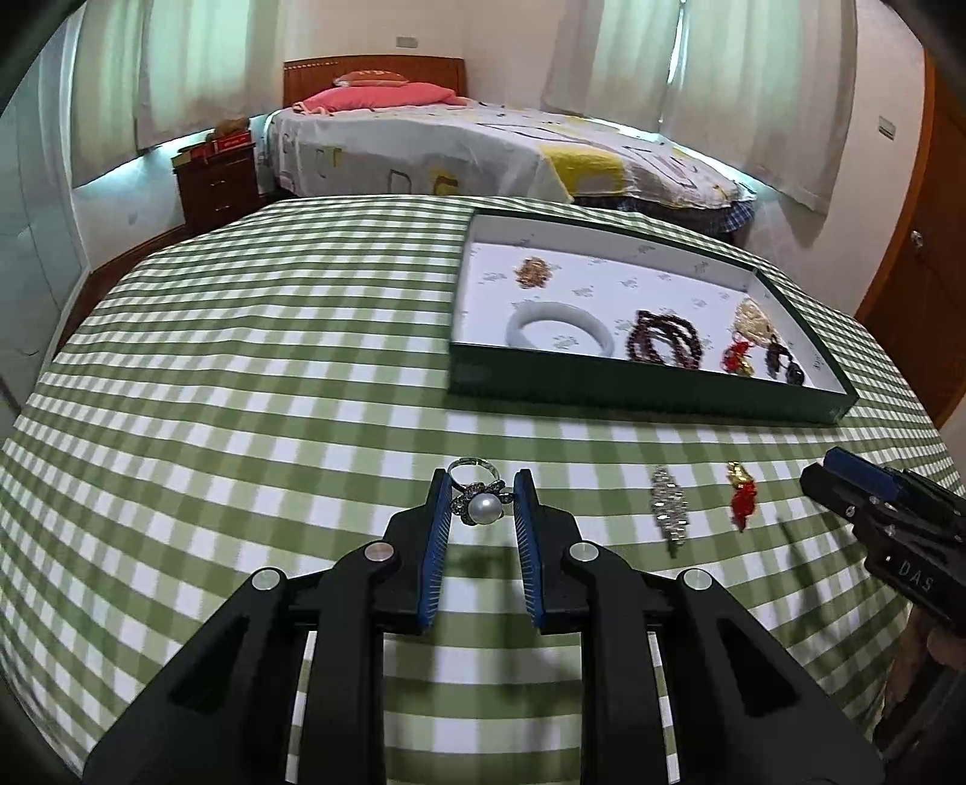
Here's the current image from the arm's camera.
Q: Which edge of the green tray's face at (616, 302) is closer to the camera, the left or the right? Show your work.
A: Normal (right, down, forward): x=0.07, y=-0.70, z=-0.71
Result: The left edge.
